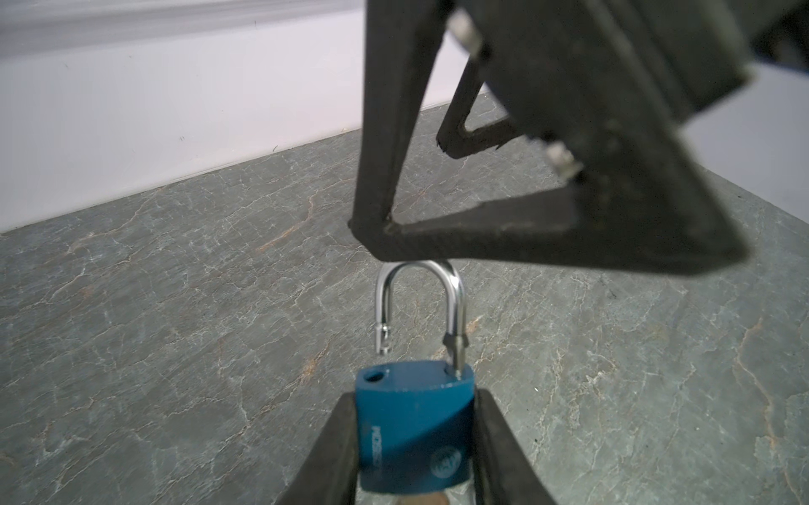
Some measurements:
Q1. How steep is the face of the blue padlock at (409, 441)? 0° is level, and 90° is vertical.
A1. 49 degrees.

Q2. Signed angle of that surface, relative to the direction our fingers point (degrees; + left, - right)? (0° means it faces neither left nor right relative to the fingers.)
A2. 0

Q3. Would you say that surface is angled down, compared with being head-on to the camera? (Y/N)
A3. Y

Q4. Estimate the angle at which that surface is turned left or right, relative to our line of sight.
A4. Right by 1 degree.

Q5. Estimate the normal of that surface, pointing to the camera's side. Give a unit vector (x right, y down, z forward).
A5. x=0.00, y=0.19, z=-0.98

